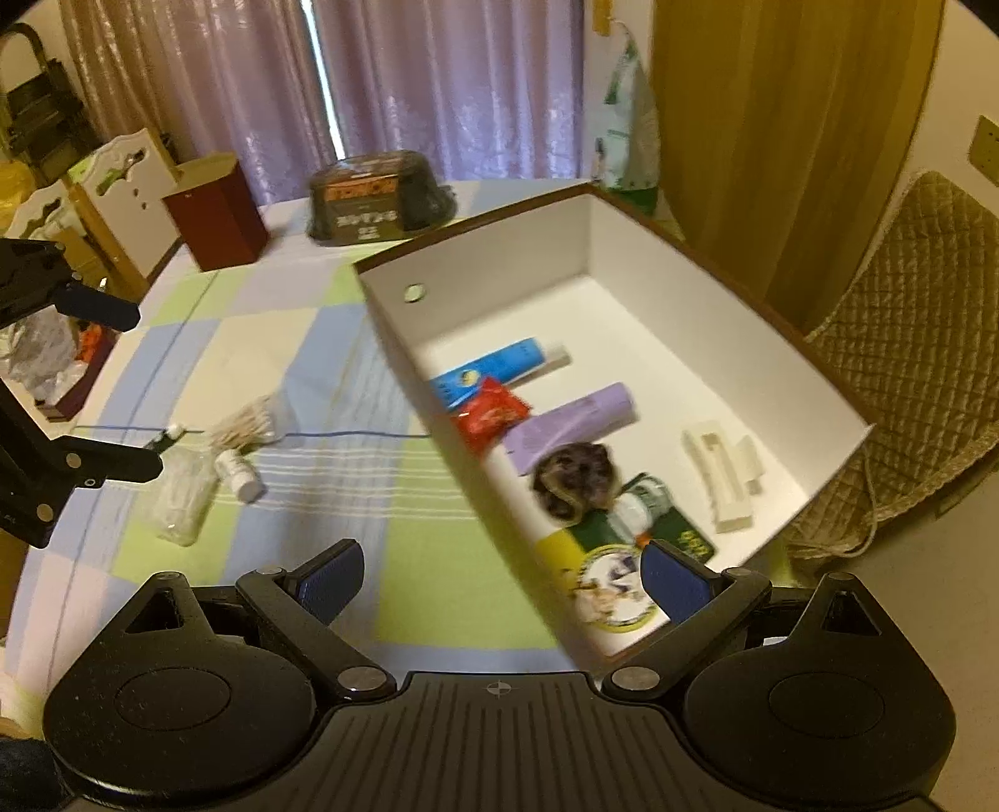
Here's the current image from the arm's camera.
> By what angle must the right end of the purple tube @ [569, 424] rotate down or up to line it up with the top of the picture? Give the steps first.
Ends: right [631, 397]; left [506, 450]
Result: turn it 23° down
